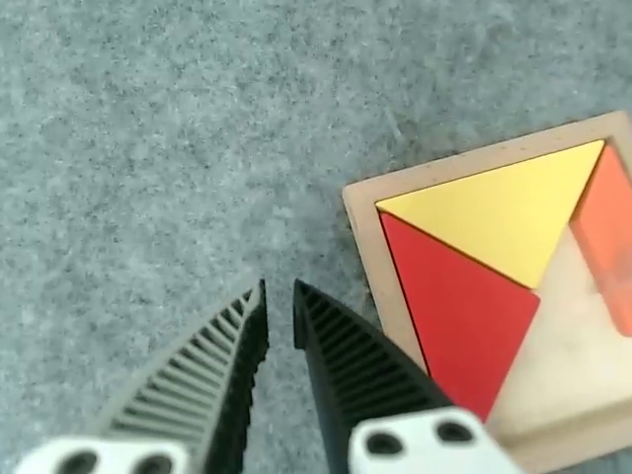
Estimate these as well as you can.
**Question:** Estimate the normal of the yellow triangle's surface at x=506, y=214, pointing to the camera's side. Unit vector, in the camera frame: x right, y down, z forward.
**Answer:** [0.01, -0.19, -0.98]

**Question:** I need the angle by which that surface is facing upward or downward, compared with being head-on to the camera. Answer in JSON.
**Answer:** {"direction": "up", "degrees": 15}

